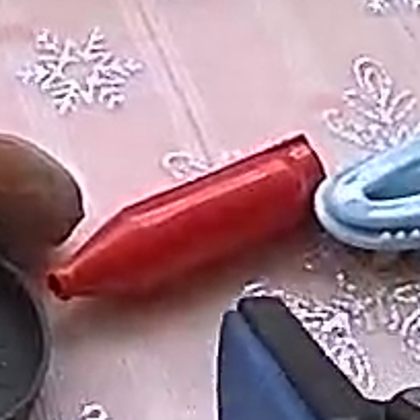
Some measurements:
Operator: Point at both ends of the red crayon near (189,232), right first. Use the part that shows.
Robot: (327,172) and (50,290)
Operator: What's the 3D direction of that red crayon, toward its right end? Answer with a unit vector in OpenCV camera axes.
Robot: x=0.79, y=-0.33, z=0.52
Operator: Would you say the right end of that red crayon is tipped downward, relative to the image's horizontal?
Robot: No.
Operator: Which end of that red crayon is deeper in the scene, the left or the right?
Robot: Right.
